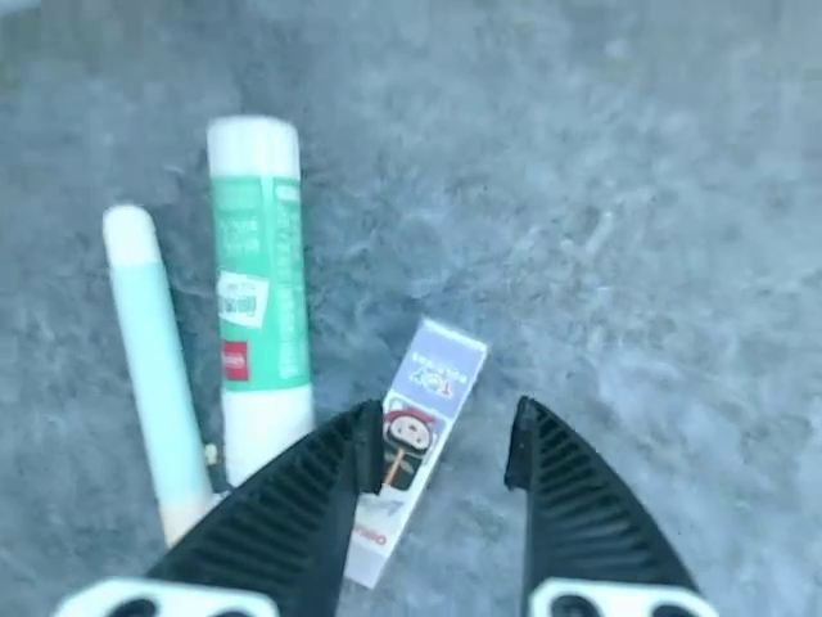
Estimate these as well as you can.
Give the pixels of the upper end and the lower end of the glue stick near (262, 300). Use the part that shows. (251, 115) and (271, 481)
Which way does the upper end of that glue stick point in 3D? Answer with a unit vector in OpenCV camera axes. (-0.05, -1.00, -0.02)
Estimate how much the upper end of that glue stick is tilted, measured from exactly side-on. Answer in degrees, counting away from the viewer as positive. 0
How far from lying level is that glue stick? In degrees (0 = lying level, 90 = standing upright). 1 degree
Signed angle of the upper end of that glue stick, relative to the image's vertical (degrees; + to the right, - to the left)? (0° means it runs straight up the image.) -3
